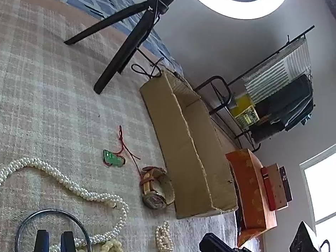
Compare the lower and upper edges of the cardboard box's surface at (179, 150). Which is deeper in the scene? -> the upper edge
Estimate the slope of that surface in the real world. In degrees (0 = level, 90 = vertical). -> 84 degrees
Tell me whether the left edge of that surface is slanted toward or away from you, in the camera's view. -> away
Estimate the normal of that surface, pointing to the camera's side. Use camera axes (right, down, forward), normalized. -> [-0.62, -0.18, -0.77]
